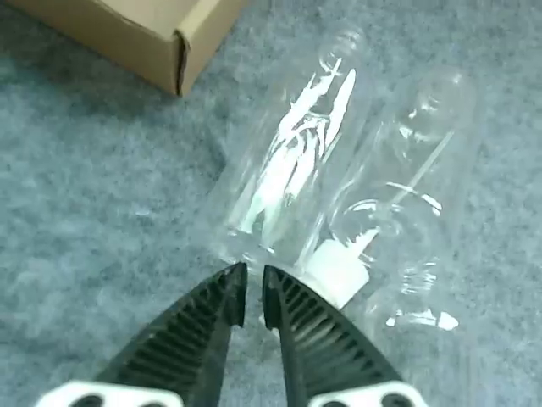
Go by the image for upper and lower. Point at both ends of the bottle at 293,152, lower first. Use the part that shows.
237,266 and 354,26

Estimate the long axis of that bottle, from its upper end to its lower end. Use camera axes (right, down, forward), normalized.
x=-0.41, y=0.83, z=-0.37

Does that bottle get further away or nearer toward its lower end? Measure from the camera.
Nearer

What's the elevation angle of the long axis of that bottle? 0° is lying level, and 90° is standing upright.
1 degree

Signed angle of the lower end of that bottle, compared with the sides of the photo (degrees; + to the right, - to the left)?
-26

